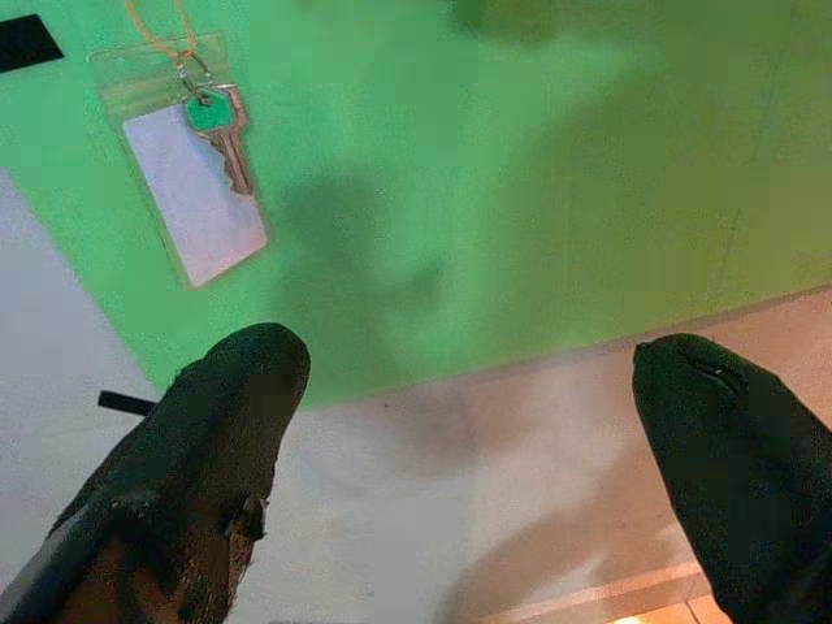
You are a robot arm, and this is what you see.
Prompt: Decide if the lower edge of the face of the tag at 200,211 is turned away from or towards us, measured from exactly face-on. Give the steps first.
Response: Normal (right, down, forward): x=0.73, y=0.31, z=-0.61
Result: away

